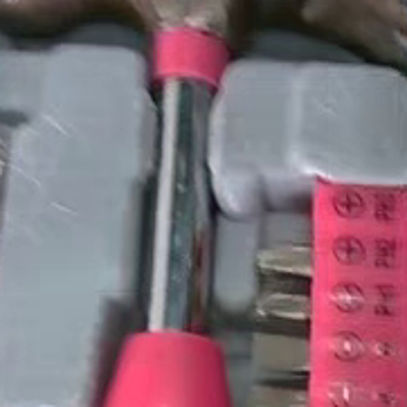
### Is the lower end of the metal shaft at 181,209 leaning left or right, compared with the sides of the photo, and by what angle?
left by 2°

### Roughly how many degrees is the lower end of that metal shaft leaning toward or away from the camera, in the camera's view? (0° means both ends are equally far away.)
toward by 29°

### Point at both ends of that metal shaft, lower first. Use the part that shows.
177,331 and 185,79

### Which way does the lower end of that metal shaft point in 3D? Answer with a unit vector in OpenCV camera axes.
(-0.05, 0.88, -0.48)

